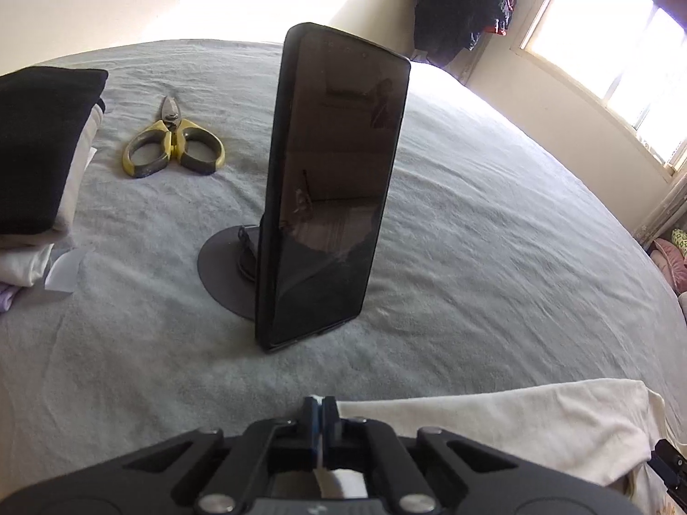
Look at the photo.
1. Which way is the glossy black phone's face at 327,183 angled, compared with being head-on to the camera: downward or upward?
down
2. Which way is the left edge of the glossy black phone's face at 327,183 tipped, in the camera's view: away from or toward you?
toward
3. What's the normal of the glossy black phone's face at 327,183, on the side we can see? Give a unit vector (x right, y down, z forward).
[0.66, 0.37, -0.66]
